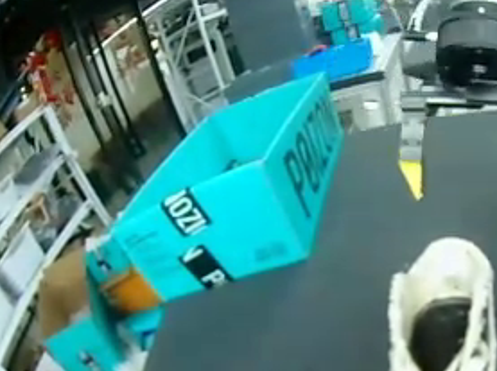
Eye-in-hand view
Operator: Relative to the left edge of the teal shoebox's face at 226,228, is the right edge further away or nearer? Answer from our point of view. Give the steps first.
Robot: Normal (right, down, forward): [-0.27, 0.51, -0.81]
Result: nearer
